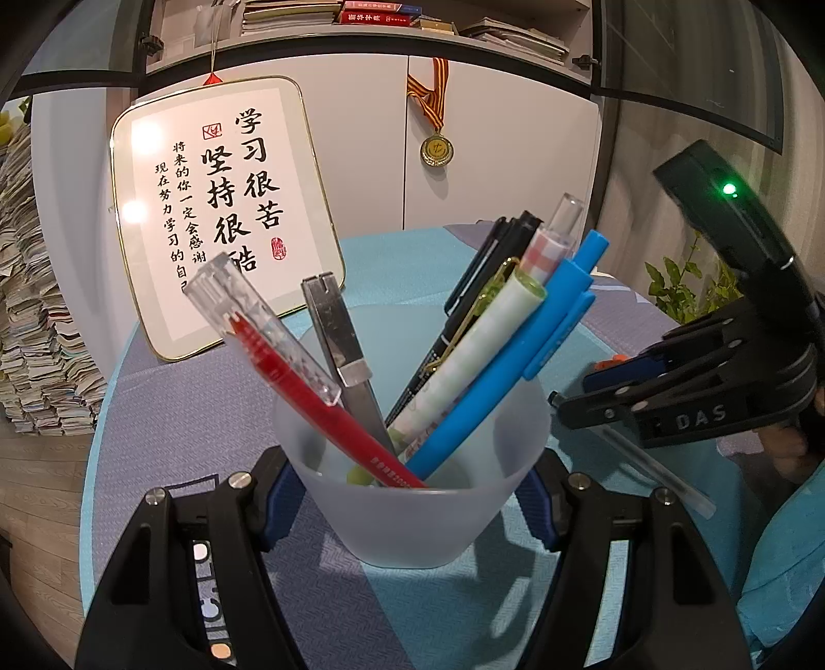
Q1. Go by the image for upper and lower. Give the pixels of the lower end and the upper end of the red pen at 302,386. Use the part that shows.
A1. 415,495 and 204,264

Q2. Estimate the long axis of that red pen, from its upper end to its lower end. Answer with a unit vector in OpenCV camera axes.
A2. (0.43, 0.73, 0.53)

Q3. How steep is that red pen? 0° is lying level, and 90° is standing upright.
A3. 63°

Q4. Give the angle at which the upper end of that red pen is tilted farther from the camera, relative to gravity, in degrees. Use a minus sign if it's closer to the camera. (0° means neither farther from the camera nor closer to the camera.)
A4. 11

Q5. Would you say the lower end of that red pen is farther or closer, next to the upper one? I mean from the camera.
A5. Farther

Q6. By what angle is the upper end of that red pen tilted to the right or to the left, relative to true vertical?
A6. Left by 26°

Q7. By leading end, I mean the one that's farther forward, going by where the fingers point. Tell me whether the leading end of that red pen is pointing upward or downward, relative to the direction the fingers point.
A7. Down

